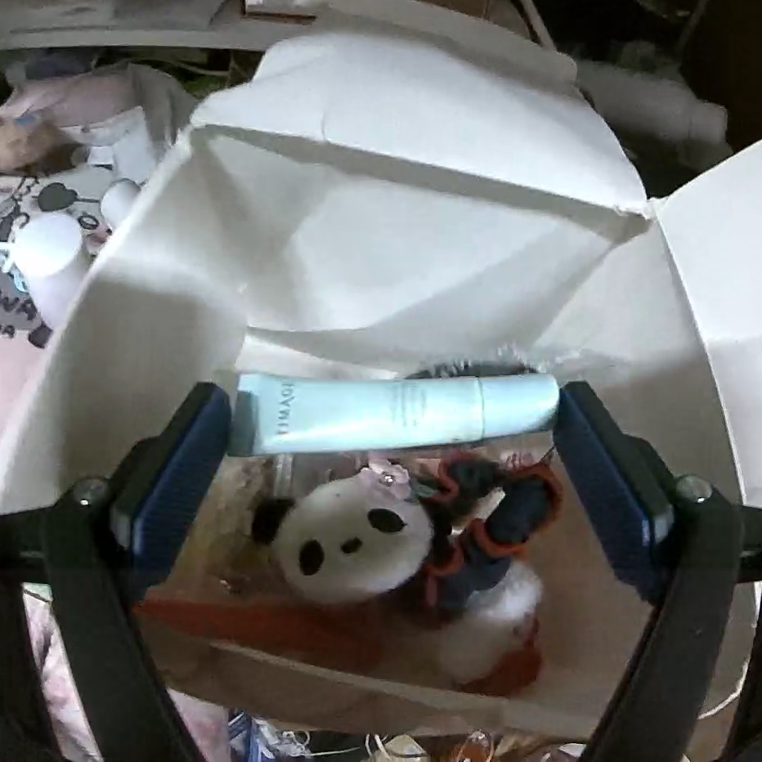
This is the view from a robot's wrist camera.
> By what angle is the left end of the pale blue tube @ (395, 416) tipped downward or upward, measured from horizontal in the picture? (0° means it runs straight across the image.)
2 degrees down
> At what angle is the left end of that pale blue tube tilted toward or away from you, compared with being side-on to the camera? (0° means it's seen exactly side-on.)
1 degree away
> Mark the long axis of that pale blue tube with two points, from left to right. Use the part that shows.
(229, 416) and (559, 404)
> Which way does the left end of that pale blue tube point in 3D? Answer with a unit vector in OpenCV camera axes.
(-1.00, 0.04, 0.04)
